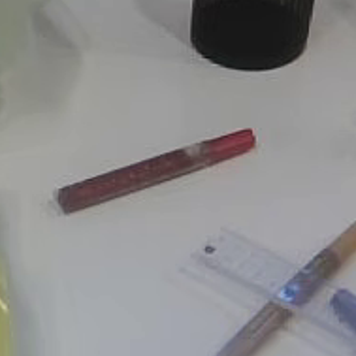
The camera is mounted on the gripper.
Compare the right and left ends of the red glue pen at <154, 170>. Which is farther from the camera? right
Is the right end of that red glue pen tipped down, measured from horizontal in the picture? no
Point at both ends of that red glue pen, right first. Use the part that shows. <255, 137> and <57, 202>
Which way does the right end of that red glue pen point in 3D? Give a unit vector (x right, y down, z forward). x=0.85, y=-0.27, z=0.45
